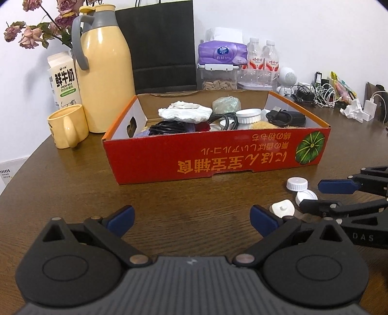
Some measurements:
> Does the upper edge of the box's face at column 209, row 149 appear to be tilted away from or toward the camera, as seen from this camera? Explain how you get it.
Normal (right, down, forward): (0.11, 0.59, -0.80)
Result: Toward
